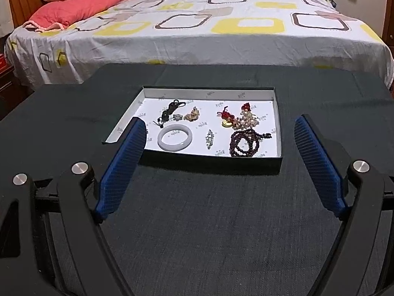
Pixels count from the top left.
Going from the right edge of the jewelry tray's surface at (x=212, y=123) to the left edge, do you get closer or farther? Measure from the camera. farther
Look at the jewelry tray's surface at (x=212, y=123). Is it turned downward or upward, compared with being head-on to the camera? up
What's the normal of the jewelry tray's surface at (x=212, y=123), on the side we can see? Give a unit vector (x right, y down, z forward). [-0.13, -0.68, -0.72]
